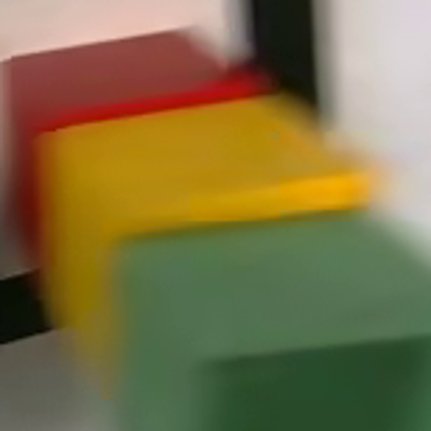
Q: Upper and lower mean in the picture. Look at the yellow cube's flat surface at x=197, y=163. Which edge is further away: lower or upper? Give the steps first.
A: Normal (right, down, forward): (-0.01, -0.90, -0.44)
Result: upper
